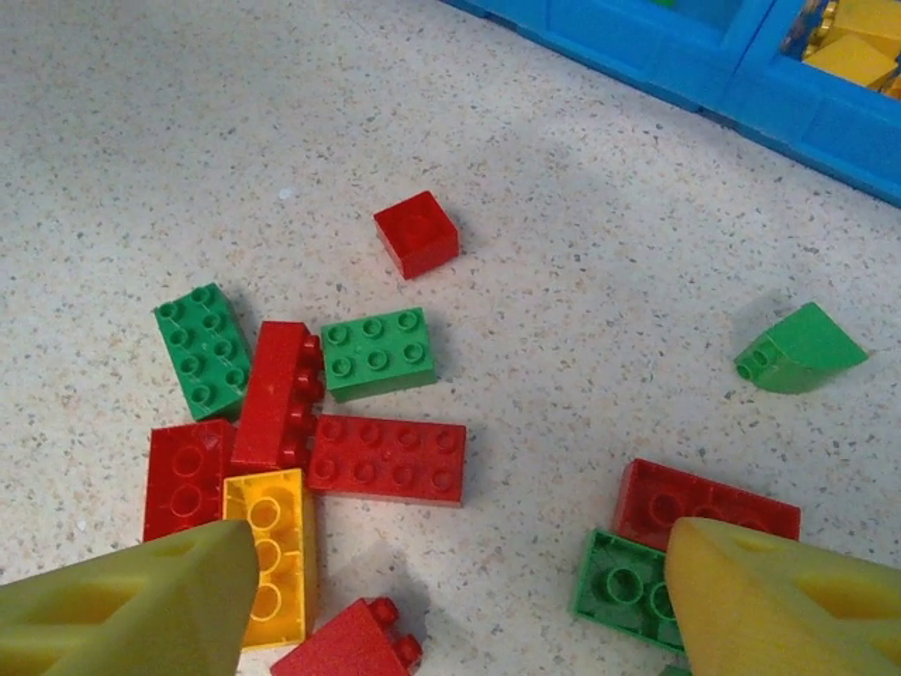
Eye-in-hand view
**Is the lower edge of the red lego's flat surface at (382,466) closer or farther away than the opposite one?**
Closer.

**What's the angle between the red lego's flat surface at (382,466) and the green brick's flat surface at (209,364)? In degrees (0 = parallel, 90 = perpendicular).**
1 deg.

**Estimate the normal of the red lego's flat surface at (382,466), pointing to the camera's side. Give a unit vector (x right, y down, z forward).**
(-0.03, -0.42, -0.91)

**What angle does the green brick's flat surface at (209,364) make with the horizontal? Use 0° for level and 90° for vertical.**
1 deg.

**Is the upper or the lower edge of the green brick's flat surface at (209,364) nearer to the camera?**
The lower edge.

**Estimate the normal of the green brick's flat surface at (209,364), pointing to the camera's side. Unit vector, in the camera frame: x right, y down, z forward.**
(-0.03, -0.44, -0.90)

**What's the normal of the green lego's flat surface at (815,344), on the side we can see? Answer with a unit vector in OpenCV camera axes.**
(-0.05, -0.41, -0.91)

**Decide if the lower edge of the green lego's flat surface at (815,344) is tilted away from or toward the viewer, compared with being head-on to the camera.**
Toward the viewer.

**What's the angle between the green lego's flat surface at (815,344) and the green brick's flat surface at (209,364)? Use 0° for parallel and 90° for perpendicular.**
2 deg.

